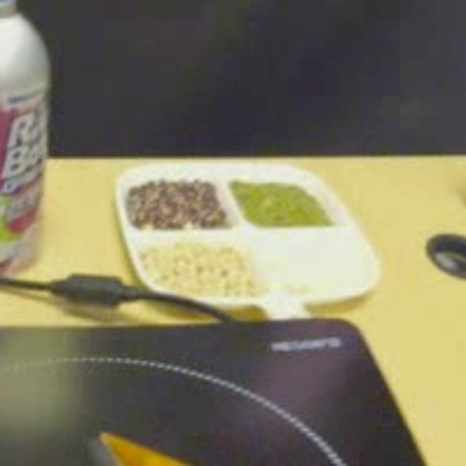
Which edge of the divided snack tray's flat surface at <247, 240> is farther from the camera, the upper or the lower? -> The upper edge.
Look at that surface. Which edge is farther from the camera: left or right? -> The right edge.
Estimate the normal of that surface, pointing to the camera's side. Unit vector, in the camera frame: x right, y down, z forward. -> x=0.17, y=-0.80, z=-0.58
